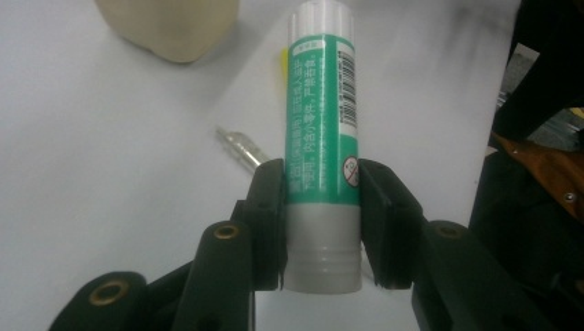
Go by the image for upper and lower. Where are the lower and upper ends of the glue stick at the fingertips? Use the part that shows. <325, 292> and <318, 0>
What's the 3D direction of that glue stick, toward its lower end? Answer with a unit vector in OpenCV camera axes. (0.01, 0.98, -0.18)
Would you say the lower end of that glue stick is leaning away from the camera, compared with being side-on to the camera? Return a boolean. False
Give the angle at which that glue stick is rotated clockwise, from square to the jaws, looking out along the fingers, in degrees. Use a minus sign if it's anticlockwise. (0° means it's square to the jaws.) 0
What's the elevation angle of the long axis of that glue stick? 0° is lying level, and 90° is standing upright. 15 deg.
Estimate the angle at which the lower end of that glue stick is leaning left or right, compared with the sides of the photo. 1 deg right.
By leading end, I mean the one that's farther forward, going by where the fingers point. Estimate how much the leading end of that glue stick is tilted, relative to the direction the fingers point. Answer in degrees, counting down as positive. -62
